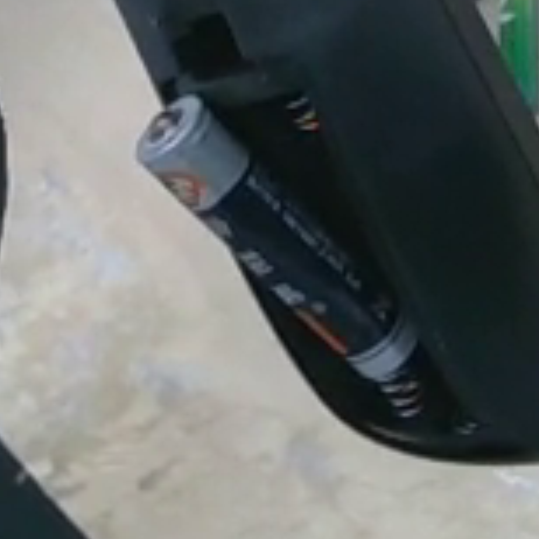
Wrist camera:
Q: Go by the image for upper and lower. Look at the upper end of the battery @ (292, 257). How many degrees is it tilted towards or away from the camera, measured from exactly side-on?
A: 20 degrees towards the camera
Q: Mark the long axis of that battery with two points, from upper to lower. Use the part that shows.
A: (155, 120) and (432, 399)
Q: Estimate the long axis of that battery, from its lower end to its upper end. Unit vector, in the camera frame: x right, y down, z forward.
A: (-0.67, -0.66, -0.33)
